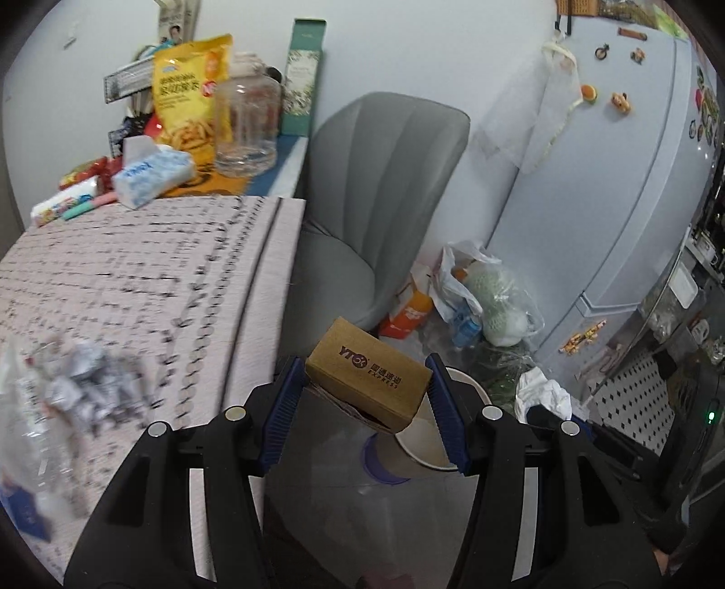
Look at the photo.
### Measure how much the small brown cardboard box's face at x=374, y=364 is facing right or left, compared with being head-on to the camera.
Right by 15°.

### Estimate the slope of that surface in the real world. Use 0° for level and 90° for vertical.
11°.

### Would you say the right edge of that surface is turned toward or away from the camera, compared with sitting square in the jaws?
Away.

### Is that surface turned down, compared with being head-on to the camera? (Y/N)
N

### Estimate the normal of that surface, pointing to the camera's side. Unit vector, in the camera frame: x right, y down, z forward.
x=0.20, y=-0.55, z=-0.81

